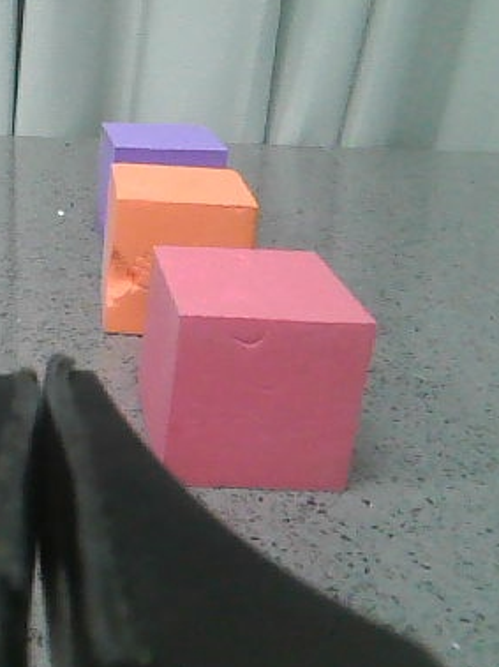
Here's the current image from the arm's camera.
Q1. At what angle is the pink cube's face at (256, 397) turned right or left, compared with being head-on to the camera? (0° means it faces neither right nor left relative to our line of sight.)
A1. right by 14°

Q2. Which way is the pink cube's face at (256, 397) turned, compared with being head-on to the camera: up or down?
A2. down

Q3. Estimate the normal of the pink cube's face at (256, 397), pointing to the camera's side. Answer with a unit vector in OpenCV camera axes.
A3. [0.21, 0.45, -0.87]

